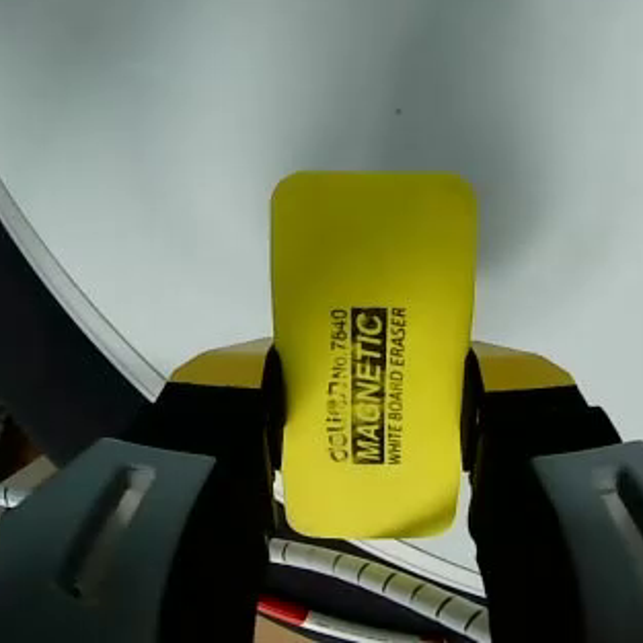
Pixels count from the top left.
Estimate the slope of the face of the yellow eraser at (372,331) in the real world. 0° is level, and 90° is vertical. 7°
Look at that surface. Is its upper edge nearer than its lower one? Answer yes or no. yes
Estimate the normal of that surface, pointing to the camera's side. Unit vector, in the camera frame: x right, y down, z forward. (-0.10, 0.20, -0.97)
